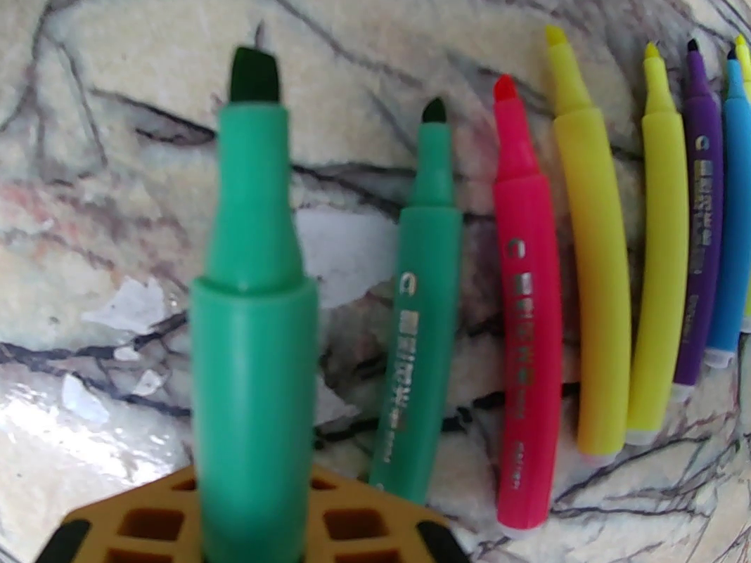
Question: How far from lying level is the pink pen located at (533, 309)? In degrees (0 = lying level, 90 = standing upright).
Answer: 1°.

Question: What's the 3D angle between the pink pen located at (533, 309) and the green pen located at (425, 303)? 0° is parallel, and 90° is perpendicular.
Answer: 10°.

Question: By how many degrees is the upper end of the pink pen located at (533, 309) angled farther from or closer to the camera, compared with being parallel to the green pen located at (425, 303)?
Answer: 5° closer.

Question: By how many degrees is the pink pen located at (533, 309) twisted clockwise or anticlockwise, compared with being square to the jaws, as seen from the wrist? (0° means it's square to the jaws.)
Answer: 5° anticlockwise.

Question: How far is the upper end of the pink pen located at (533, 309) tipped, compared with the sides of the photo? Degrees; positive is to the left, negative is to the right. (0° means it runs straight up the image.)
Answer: 2

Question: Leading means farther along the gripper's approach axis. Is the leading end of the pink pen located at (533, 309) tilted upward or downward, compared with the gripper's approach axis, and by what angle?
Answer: 56° up.

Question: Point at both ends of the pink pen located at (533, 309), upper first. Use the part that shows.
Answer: (500, 76) and (516, 537)

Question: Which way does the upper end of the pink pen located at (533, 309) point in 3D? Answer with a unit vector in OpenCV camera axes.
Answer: x=-0.09, y=-0.99, z=-0.05

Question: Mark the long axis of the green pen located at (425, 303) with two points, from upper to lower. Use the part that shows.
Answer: (434, 98) and (392, 501)

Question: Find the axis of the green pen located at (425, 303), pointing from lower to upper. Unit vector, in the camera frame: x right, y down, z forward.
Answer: x=0.08, y=-1.00, z=-0.02

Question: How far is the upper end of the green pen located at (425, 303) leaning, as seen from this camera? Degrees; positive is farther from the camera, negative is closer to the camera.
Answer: -4

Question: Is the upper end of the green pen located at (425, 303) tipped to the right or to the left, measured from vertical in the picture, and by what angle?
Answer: 6° right.

